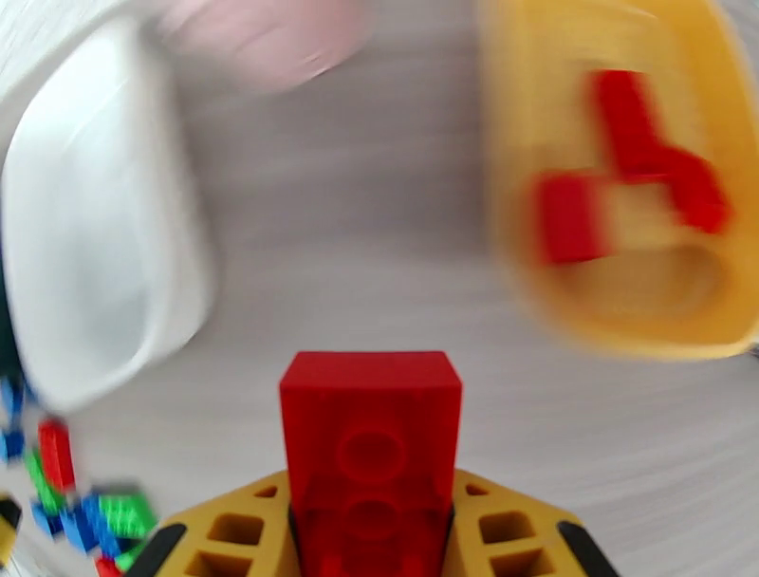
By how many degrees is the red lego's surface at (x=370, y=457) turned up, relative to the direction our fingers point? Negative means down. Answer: 17
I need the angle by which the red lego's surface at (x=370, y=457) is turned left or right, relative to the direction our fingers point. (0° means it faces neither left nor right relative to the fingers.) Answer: Right by 4 degrees
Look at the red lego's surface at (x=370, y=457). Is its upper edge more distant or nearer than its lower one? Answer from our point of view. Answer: Nearer
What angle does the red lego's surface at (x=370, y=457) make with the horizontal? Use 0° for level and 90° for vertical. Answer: 17 degrees
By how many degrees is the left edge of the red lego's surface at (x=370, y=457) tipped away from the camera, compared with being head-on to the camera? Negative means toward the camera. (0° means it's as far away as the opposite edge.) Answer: -4
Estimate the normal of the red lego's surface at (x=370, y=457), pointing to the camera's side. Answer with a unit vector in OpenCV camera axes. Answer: (0.07, 0.16, -0.98)
